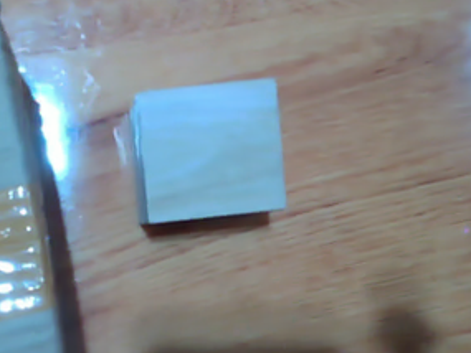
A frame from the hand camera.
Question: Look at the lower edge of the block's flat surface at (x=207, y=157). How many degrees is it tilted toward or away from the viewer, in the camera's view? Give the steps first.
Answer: Normal (right, down, forward): x=0.22, y=-0.06, z=-0.97
Result: 5 degrees toward the viewer

